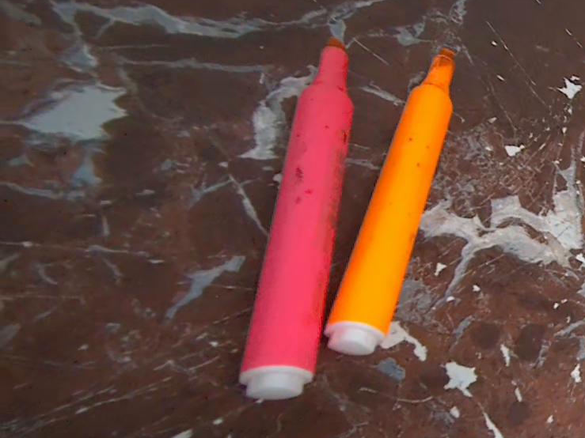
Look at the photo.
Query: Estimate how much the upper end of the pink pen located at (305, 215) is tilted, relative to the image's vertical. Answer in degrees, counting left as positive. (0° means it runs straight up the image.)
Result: -10
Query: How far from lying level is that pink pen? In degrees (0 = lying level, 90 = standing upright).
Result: 1°
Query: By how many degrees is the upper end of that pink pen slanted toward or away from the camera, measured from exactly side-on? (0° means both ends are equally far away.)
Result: Away from the camera by 28°
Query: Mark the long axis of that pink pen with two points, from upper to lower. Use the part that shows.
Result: (337, 39) and (272, 399)
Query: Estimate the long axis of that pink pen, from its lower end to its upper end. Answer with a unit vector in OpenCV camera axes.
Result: x=0.14, y=-0.89, z=0.44
